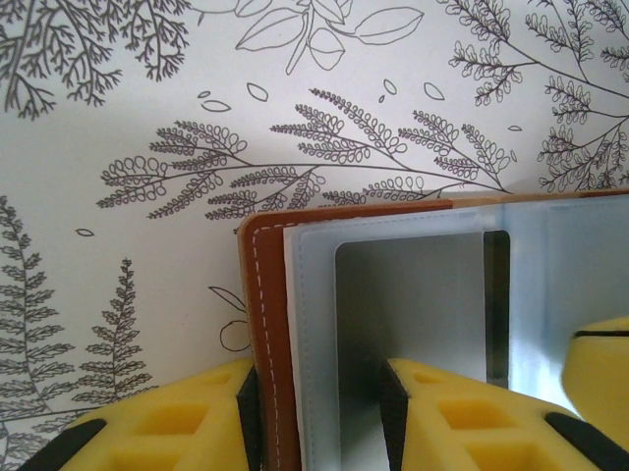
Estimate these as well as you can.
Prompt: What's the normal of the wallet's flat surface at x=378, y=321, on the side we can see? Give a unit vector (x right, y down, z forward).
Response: x=0.36, y=0.11, z=-0.93

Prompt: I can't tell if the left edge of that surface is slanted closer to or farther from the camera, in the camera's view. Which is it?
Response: Closer to the camera

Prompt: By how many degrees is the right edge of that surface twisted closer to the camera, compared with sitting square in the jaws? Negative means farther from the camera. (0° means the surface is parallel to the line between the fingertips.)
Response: -22

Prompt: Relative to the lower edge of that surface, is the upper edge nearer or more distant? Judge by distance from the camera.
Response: Nearer

